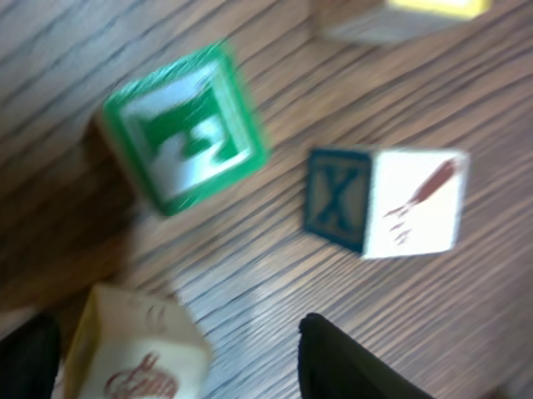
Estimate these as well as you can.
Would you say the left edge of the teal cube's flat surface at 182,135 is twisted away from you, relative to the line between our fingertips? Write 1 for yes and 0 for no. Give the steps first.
Normal (right, down, forward): [0.44, 0.18, -0.88]
Line between the fingertips: [0.97, 0.01, 0.25]
Result: 0
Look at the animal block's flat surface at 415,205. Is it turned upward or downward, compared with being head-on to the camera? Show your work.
Normal (right, down, forward): [0.47, 0.17, -0.86]
Result: Down
